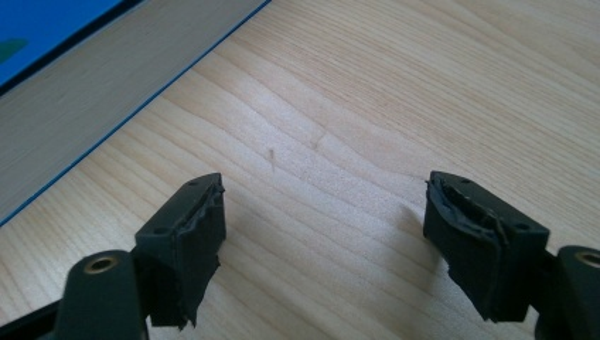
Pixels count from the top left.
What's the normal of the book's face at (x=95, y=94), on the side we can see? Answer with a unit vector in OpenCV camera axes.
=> [0.82, 0.51, -0.27]
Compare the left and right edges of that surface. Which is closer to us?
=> The left edge
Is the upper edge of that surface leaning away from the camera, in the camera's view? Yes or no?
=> No
